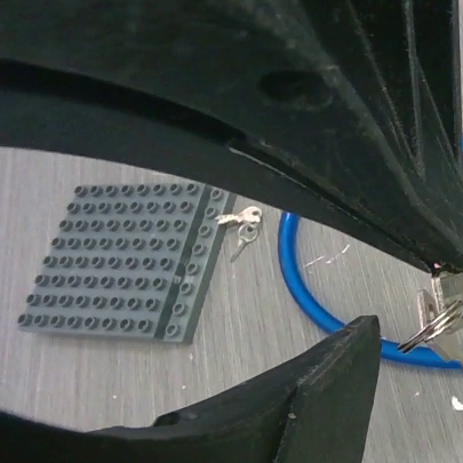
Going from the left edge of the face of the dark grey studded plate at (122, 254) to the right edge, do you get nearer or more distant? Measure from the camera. nearer
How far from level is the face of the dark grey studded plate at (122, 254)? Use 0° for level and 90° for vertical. 2°
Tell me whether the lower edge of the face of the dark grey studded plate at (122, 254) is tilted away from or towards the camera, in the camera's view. towards the camera
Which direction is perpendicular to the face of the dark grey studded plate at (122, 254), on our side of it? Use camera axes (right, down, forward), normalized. [-0.57, -0.42, -0.71]
